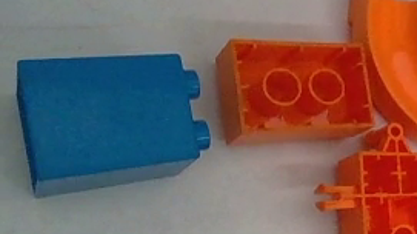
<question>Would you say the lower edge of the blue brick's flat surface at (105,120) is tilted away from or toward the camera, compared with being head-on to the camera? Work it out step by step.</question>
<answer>Normal (right, down, forward): (0.23, -0.23, -0.95)
Result: toward</answer>
